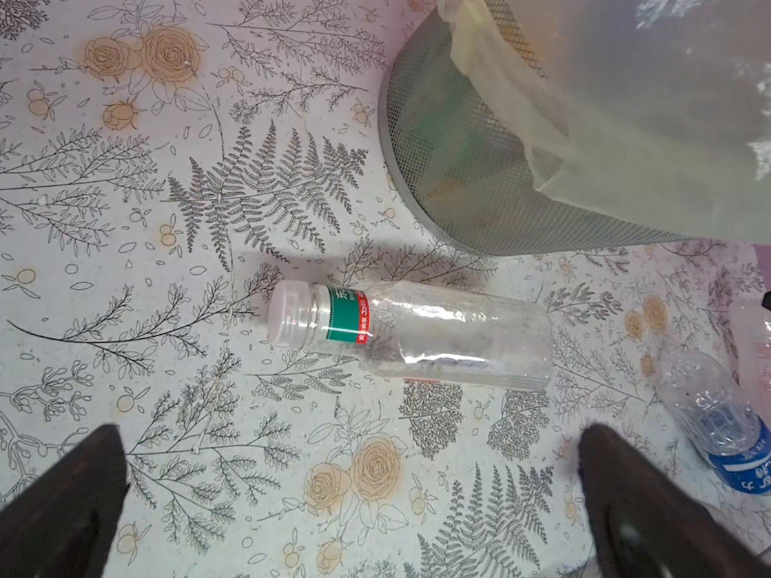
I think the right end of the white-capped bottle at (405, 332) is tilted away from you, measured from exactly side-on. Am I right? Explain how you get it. Ends: right (552, 360); left (269, 306)
Axis, left to right (right, down, forward): x=0.94, y=0.18, z=0.28
Result: yes
